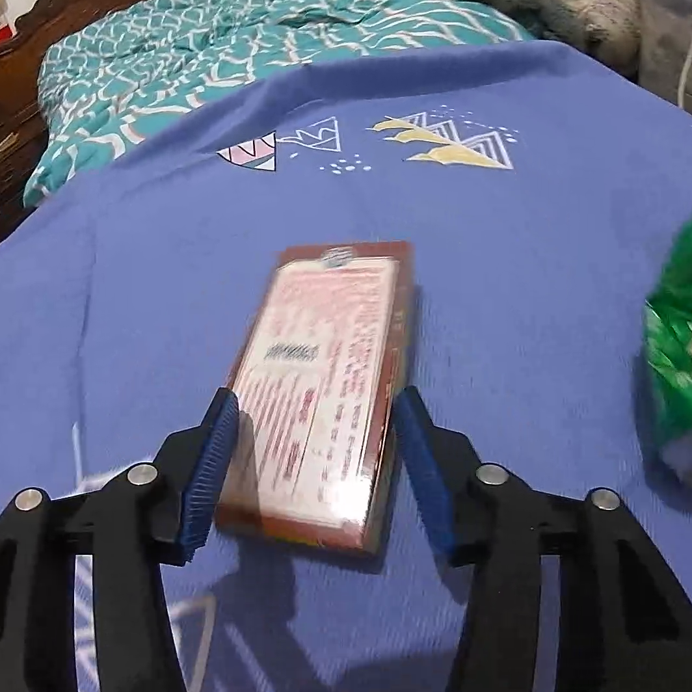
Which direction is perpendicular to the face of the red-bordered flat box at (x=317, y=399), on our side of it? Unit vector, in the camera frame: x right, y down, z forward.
[-0.23, -0.54, -0.81]
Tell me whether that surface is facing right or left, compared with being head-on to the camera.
Left.
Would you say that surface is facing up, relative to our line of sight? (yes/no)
Yes.
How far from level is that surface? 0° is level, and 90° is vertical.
6°.
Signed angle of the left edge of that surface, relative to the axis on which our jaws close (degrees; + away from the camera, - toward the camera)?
17
